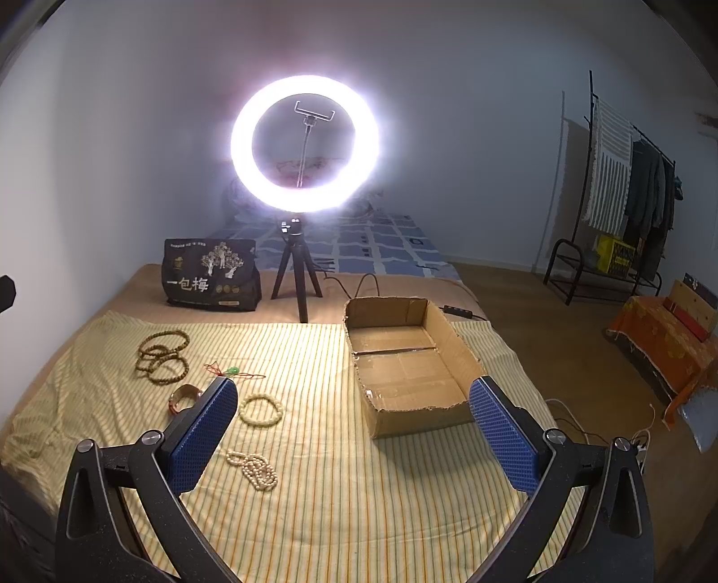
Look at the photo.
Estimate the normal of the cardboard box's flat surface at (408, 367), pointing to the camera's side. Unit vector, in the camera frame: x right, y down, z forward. x=0.06, y=-0.89, z=-0.46
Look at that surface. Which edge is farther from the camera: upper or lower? The upper edge.
